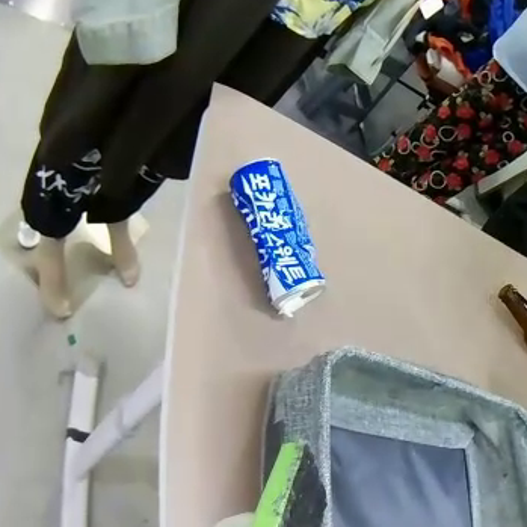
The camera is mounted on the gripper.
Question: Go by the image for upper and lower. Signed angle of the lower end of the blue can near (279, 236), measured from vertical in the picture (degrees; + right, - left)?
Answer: 16

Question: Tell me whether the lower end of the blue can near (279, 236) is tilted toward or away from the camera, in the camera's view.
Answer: Toward the camera

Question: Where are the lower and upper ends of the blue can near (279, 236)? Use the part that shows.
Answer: (302, 312) and (257, 160)

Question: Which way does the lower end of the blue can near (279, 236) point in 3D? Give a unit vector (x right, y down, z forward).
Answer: (0.27, 0.91, -0.31)

